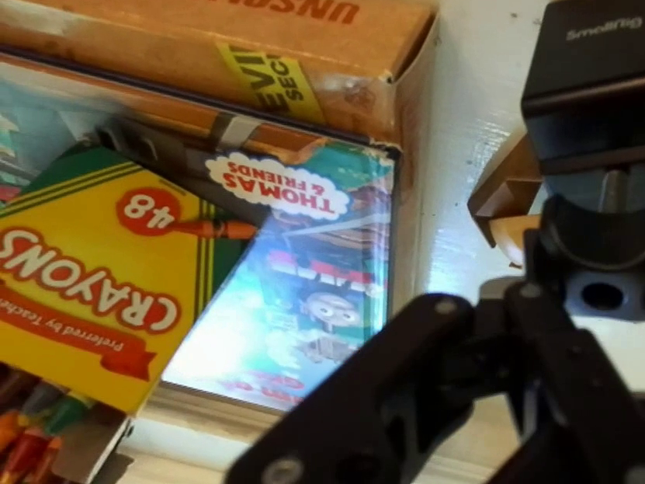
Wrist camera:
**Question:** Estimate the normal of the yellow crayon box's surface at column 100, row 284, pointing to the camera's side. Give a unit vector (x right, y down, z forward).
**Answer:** [0.34, -0.46, -0.82]

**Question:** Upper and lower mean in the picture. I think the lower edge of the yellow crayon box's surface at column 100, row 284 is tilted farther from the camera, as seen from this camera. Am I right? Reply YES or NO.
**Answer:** NO

